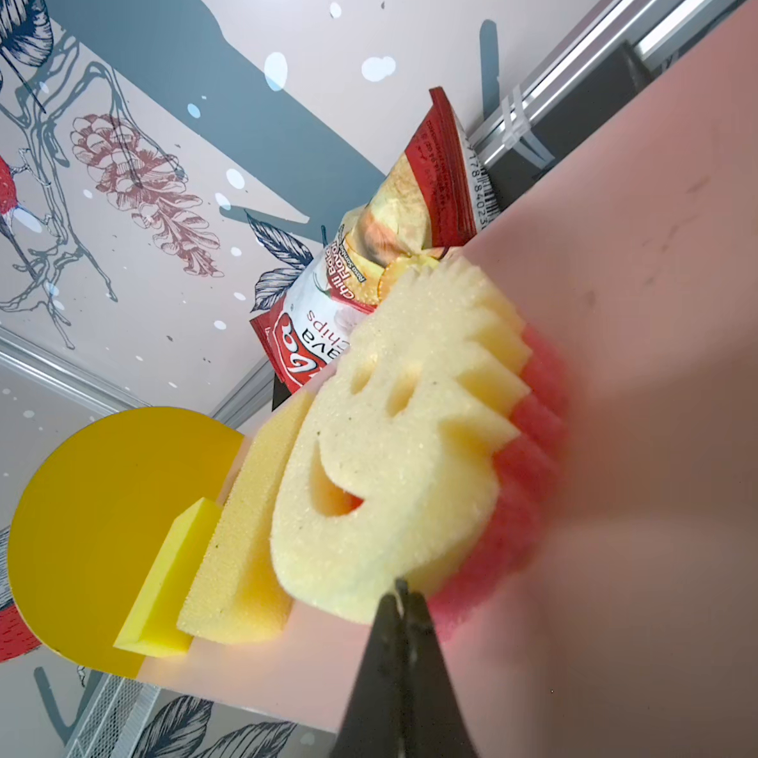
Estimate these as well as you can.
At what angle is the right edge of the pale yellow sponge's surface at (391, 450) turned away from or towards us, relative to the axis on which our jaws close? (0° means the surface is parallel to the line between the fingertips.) Towards by 47 degrees
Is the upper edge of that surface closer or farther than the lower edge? Farther
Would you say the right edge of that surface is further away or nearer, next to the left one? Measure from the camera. Nearer
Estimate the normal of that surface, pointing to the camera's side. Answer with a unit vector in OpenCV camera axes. (-0.75, -0.51, -0.42)
